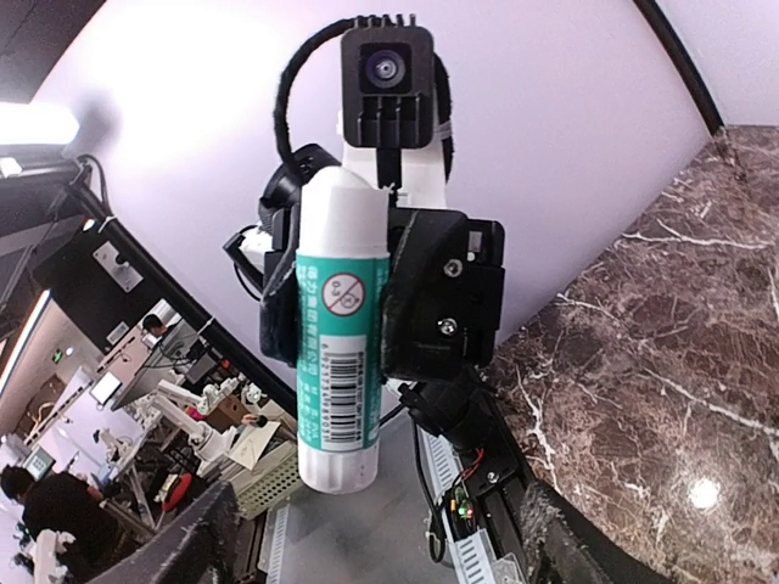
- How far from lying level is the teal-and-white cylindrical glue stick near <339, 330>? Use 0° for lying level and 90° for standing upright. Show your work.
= Ends: upper <346, 167>; lower <335, 493>
Axis, lower to upper (right, down, forward): x=0.06, y=-0.98, z=-0.19
Up: x=-0.65, y=-0.70, z=-0.30
Result: 45°
